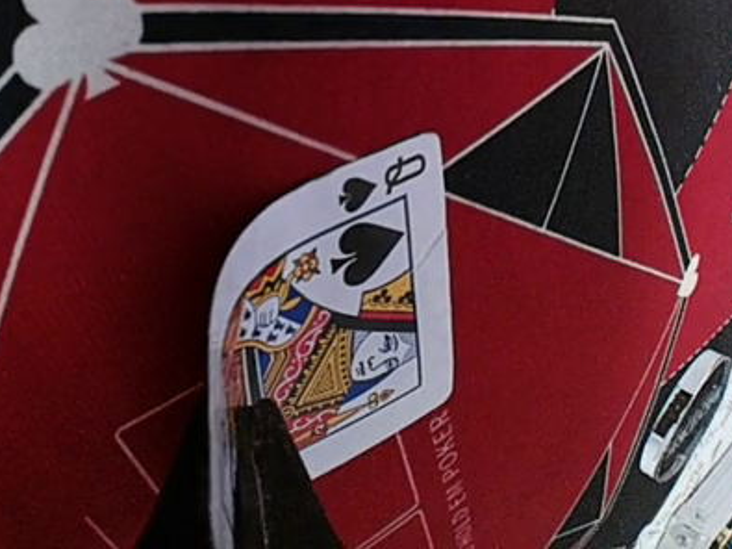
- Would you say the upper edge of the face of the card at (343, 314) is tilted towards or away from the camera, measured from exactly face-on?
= towards
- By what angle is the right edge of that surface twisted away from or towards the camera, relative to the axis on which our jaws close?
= away by 25 deg
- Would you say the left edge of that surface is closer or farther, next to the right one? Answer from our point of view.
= closer
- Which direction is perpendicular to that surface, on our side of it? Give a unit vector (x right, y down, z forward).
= x=0.59, y=0.38, z=-0.71
